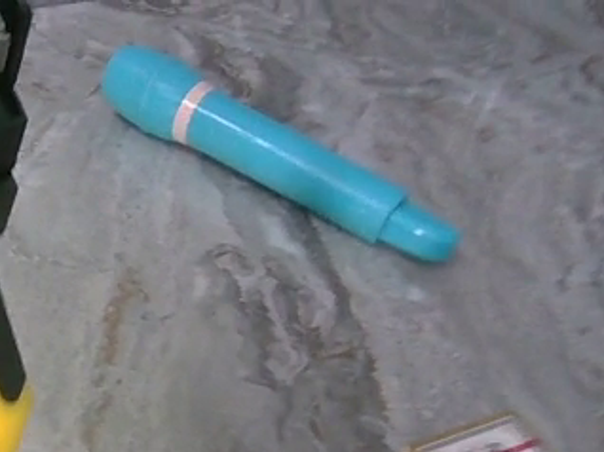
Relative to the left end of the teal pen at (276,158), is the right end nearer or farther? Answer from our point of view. Nearer.
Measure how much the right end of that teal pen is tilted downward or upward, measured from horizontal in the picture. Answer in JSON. {"direction": "down", "degrees": 28}
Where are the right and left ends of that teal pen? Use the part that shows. (452,253) and (106,67)
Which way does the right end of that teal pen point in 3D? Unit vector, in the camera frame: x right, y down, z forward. x=0.83, y=0.50, z=-0.23
